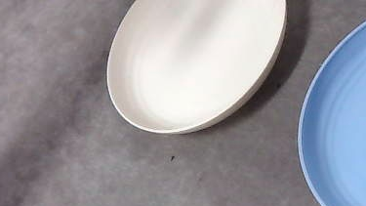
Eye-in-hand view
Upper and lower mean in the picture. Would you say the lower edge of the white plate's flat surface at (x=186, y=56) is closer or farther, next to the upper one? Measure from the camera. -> Closer.
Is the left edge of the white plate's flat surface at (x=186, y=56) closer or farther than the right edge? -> Farther.
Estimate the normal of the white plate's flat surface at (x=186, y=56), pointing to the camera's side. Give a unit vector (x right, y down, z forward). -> (-0.61, -0.50, -0.62)
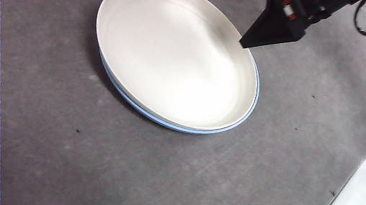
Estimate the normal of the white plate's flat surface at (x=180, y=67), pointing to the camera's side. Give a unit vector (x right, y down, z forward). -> (0.37, -0.52, -0.77)
